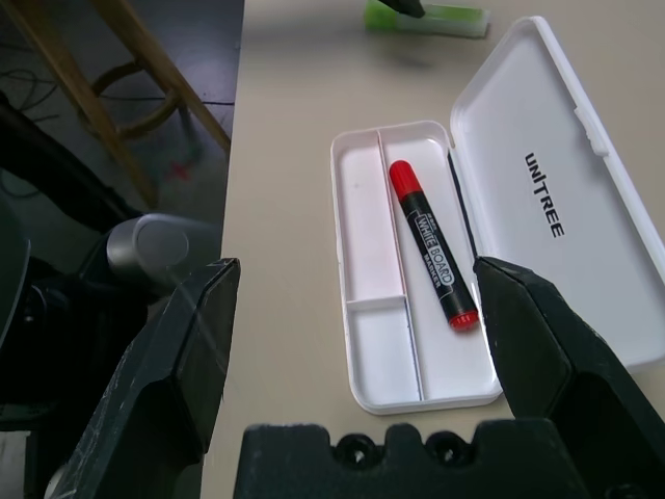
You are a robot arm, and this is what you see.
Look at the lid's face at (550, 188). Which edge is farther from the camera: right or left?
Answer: left
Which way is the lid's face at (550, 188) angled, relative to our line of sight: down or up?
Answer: up
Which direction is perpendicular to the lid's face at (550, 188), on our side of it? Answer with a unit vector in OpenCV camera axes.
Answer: x=-0.95, y=-0.09, z=-0.30
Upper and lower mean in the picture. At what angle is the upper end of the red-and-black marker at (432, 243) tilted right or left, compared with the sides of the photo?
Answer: left by 24 deg
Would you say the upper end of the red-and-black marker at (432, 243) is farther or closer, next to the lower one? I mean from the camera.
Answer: farther
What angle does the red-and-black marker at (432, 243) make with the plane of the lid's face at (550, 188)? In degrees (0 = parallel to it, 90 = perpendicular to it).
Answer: 10 deg
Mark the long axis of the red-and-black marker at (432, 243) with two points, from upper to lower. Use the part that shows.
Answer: (395, 162) and (469, 328)
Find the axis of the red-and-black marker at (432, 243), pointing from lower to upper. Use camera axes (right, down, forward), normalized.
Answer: x=-0.25, y=-0.84, z=0.49
